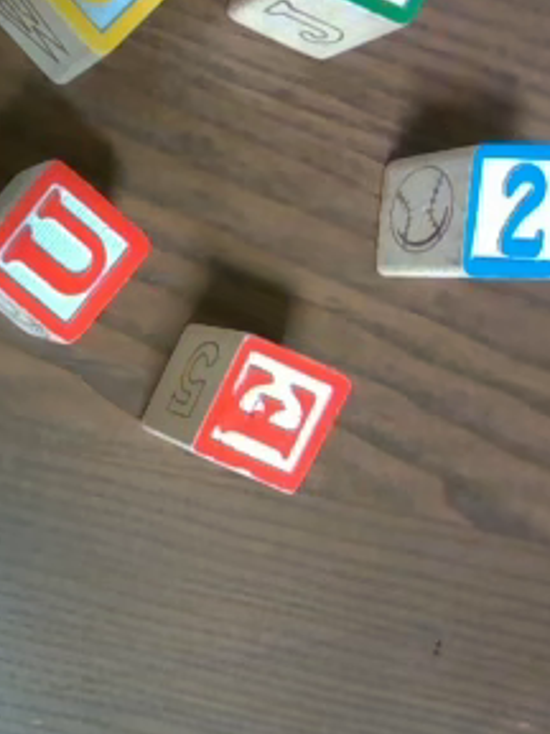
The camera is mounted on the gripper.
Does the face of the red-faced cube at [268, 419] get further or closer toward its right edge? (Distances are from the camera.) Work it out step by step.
Normal (right, down, forward): [0.50, 0.11, -0.86]
Result: further
